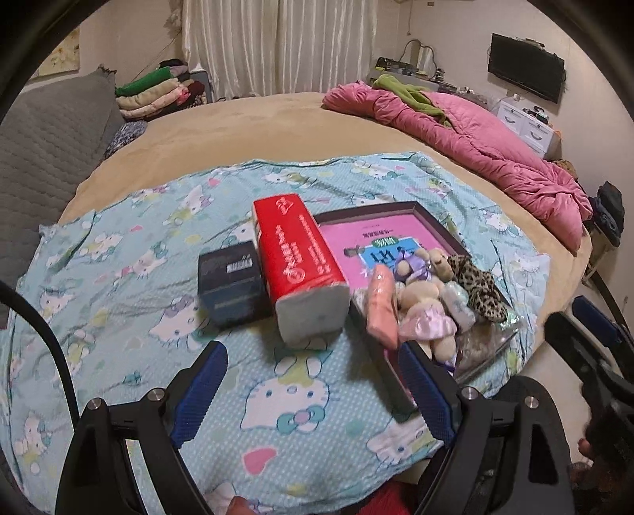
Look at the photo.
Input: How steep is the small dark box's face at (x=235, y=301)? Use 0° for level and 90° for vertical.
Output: 80°
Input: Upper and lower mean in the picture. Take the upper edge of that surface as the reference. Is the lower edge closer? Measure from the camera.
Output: no
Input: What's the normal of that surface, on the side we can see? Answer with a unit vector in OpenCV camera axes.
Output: (0.34, 0.56, -0.75)
